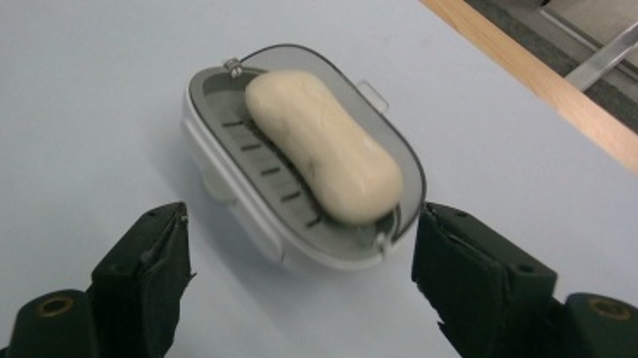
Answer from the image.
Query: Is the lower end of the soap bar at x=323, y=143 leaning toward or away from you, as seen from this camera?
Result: toward
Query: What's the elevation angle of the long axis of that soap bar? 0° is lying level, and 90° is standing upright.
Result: 2°
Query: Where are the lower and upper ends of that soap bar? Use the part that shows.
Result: x=385, y=214 and x=261, y=71
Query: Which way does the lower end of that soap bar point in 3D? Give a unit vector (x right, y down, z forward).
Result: x=0.61, y=0.74, z=-0.27
